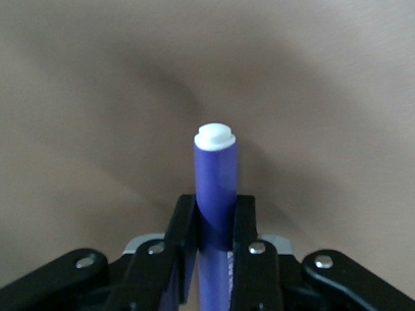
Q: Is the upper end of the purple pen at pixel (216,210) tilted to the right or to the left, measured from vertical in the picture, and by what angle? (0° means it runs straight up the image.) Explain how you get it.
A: Ends: upper (217,123); lower (215,310)
Result: 1° right
